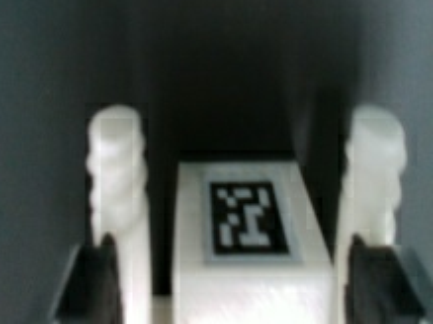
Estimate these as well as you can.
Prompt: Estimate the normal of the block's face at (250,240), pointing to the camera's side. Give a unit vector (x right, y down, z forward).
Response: [0.02, -0.81, -0.59]

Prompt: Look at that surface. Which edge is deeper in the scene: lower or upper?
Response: the upper edge

